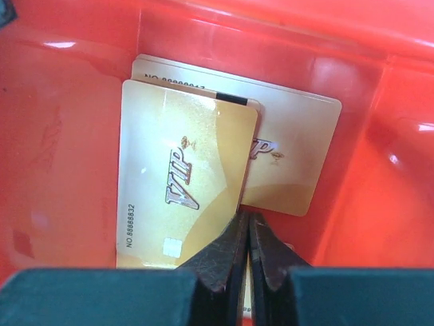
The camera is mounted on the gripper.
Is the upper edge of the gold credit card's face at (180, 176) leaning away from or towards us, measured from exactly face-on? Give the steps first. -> Normal (right, down, forward): (-0.13, 0.37, -0.92)
Result: towards
